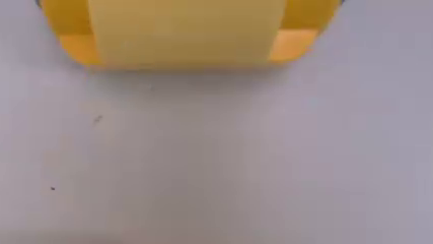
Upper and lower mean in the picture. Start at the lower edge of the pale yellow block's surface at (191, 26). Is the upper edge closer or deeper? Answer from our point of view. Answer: Closer.
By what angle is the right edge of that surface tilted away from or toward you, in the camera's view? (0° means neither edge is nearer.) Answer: 5 degrees away from me.
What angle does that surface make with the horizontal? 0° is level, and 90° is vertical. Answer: 58 degrees.
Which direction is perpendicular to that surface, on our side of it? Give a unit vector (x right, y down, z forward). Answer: (0.07, 0.85, -0.52)
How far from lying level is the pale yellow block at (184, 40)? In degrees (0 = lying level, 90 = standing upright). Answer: 3 degrees.
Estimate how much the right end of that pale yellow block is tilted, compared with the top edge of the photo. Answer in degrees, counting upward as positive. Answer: 2
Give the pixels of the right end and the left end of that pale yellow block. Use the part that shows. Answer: (281, 36) and (91, 44)
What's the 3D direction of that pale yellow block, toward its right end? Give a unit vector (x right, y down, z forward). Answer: (0.99, 0.00, 0.13)
